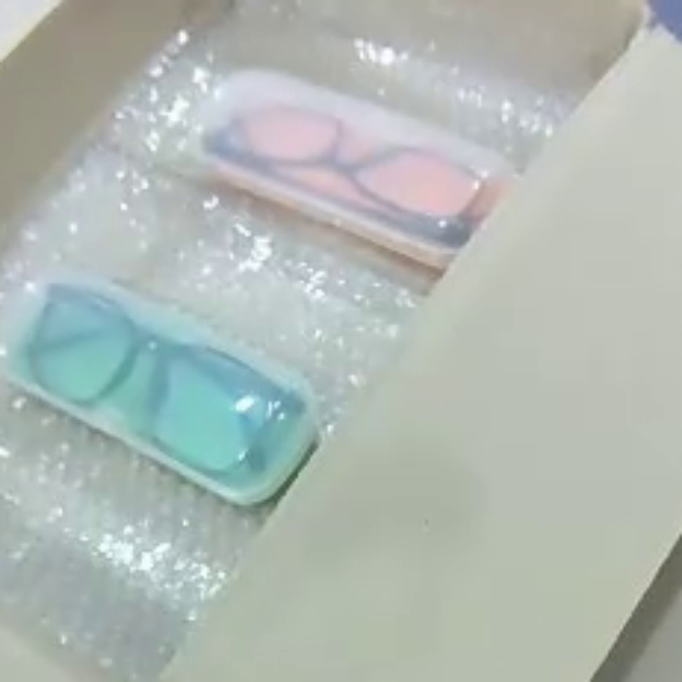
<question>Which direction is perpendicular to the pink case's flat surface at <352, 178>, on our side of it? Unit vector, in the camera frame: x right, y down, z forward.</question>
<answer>x=-0.24, y=-0.52, z=-0.82</answer>
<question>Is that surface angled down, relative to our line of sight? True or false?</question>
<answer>False</answer>
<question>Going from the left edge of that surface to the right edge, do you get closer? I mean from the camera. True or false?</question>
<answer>True</answer>
